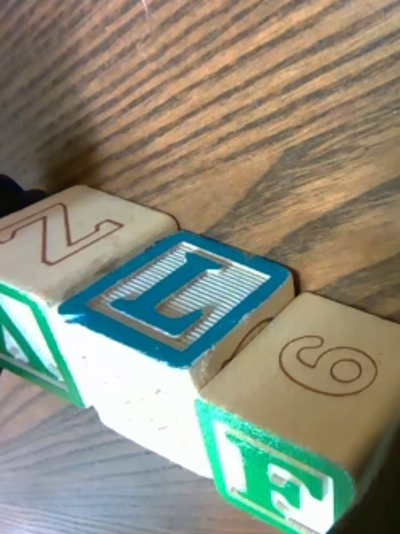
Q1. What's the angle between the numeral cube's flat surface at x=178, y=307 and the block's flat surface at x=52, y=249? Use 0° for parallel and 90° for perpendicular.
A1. 3°.

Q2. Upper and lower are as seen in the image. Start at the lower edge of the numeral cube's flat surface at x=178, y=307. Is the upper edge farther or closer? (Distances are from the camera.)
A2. Farther.

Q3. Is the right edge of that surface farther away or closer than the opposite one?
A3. Closer.

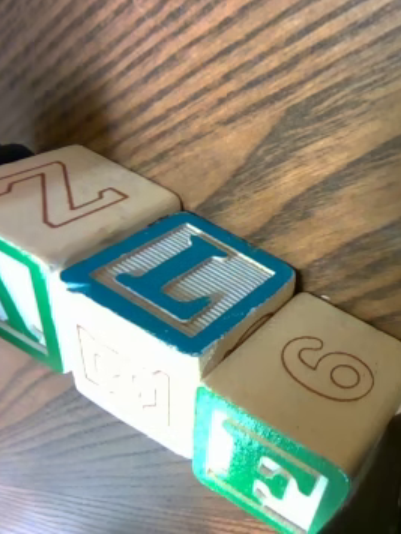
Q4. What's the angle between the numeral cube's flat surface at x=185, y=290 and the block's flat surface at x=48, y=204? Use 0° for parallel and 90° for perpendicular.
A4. 4°.

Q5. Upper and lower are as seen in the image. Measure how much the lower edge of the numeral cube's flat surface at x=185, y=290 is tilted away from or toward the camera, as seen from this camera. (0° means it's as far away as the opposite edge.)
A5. Toward the camera by 43°.

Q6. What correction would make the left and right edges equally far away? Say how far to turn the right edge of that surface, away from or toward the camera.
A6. Turn it toward the camera by 1°.

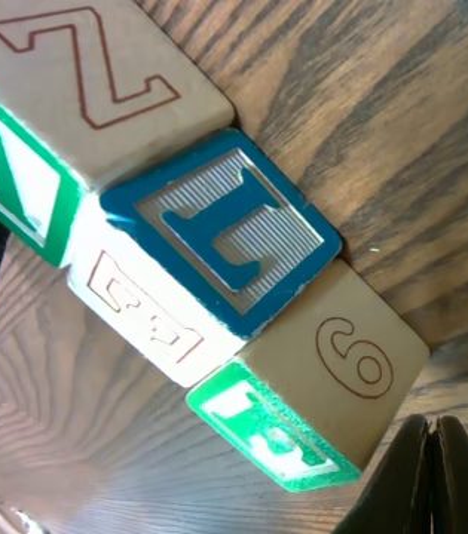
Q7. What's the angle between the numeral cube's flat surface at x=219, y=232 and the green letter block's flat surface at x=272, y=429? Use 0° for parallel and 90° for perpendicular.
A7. 83°.

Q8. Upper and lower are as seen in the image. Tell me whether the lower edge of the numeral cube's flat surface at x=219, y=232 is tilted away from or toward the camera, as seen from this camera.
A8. Toward the camera.

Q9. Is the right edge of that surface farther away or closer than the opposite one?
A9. Farther away.

